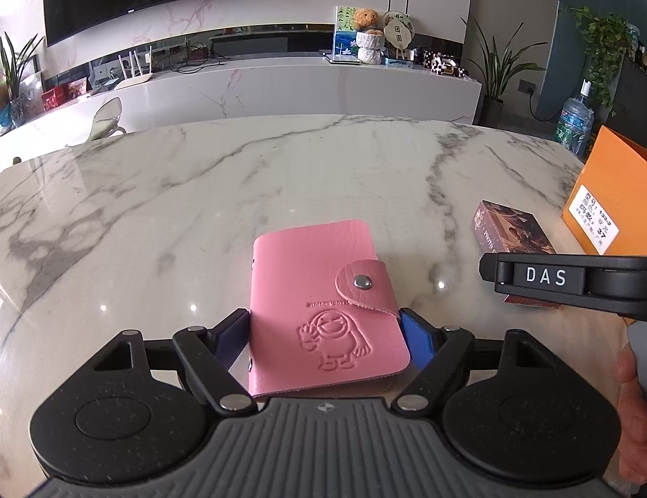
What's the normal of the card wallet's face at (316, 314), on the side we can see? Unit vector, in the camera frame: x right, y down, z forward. (-0.05, -0.63, -0.77)
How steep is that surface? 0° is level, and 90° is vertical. 8°
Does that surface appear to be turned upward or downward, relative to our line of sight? up
